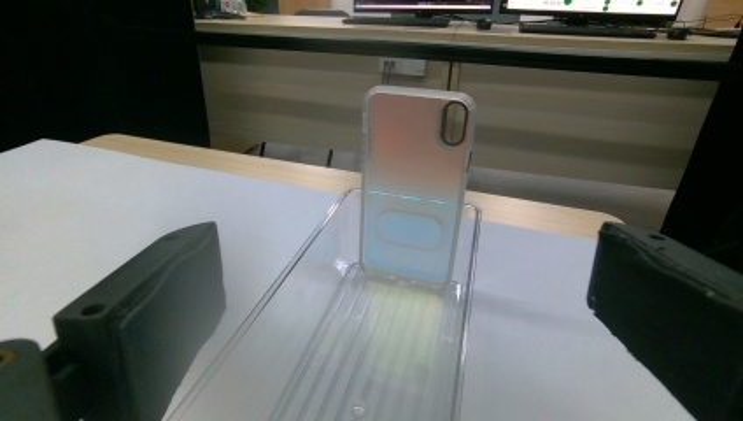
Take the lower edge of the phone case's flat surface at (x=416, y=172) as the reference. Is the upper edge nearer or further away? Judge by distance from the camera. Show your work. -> Normal (right, down, forward): (-0.26, 0.45, -0.86)
Result: Nearer.
